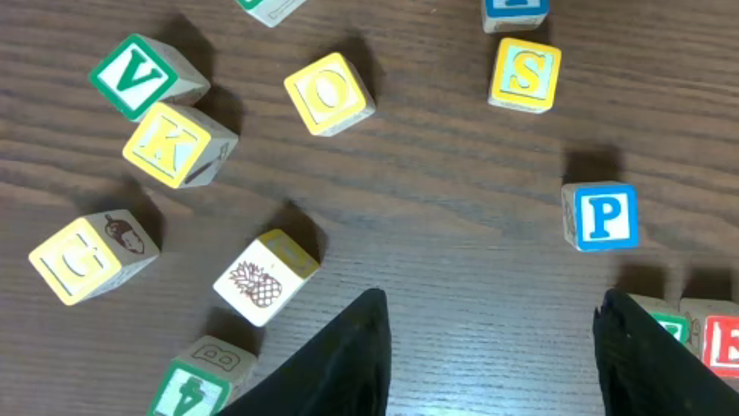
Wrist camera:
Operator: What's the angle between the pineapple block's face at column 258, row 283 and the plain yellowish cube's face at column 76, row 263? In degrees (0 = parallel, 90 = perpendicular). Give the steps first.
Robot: Normal (right, down, forward): x=-0.17, y=0.13, z=-0.98
Other normal: x=-0.17, y=0.10, z=-0.98
Result: 1 degree.
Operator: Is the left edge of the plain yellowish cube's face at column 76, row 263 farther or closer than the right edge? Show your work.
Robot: Normal (right, down, forward): x=-0.17, y=0.10, z=-0.98
Result: Farther.
